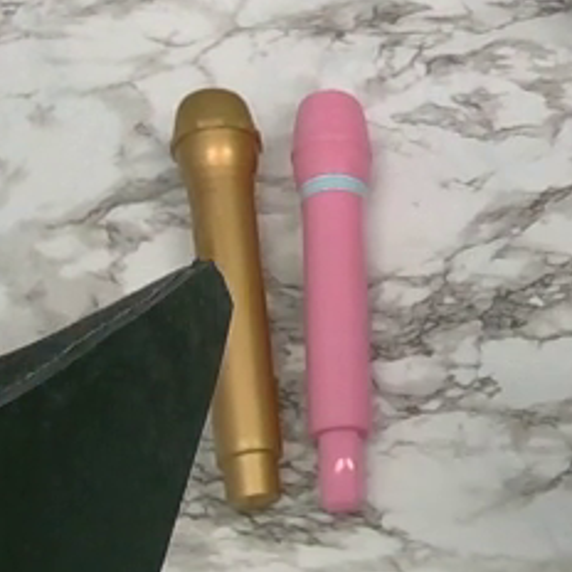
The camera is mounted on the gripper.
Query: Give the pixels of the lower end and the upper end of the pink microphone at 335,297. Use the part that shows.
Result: 344,512 and 327,92
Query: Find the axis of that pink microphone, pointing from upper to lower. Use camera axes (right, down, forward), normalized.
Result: x=0.02, y=0.91, z=-0.42
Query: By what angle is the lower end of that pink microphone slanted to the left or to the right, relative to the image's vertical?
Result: Right by 2 degrees.
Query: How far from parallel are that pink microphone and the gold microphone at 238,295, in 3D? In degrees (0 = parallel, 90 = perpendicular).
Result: 6 degrees.
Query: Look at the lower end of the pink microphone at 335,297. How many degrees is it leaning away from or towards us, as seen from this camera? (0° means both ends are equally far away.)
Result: Towards by 25 degrees.
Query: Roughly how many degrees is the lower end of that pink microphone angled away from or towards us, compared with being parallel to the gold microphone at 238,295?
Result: 0 degrees.
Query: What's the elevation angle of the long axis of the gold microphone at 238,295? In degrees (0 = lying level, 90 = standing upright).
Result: 4 degrees.
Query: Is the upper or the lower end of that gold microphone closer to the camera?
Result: Lower.
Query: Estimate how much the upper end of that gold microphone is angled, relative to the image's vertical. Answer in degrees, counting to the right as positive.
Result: -6
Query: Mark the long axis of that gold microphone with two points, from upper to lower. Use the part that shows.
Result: 215,89 and 262,508
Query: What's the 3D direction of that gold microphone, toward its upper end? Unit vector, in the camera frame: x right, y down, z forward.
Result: x=-0.13, y=-0.90, z=0.42
